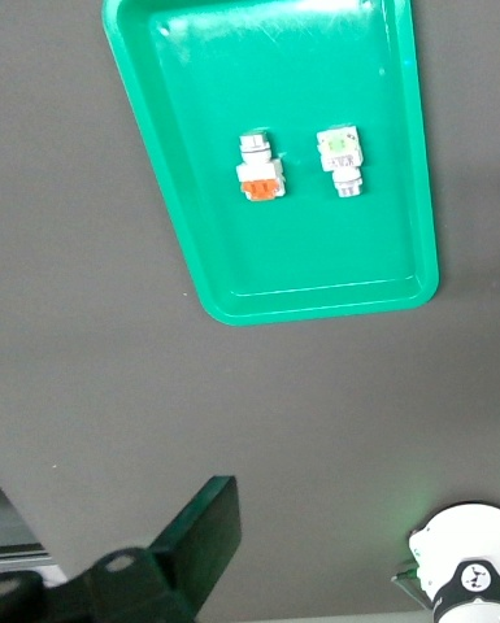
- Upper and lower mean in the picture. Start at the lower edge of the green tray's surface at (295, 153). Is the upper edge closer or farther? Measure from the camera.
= Closer.
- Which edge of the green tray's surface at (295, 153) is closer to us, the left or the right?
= Right.
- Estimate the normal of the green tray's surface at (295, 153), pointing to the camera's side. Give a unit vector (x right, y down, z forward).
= (-0.28, 0.46, -0.84)
